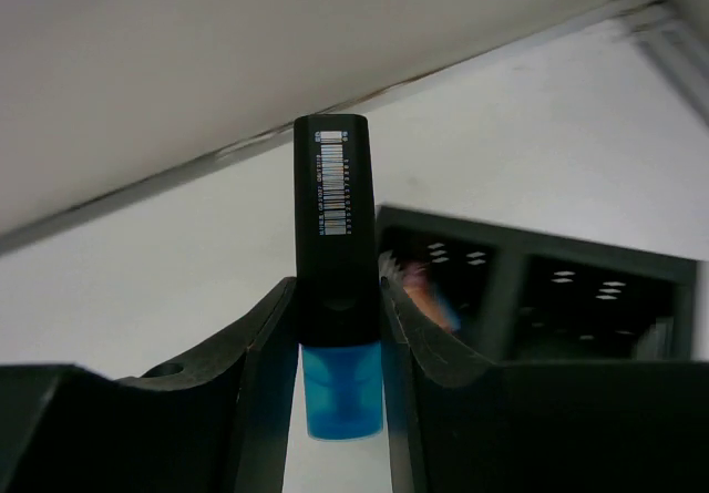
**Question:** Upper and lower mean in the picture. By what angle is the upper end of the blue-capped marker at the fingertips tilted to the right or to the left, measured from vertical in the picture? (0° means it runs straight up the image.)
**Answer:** 4° left

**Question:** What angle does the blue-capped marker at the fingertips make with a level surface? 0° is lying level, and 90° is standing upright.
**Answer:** 29°

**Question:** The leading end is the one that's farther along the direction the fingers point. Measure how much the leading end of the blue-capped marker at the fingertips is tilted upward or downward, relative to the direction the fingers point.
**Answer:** 41° up

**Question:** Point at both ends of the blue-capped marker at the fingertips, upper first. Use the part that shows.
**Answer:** (x=326, y=115) and (x=347, y=439)

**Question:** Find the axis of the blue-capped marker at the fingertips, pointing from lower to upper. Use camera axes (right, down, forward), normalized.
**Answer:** [-0.06, -1.00, -0.06]

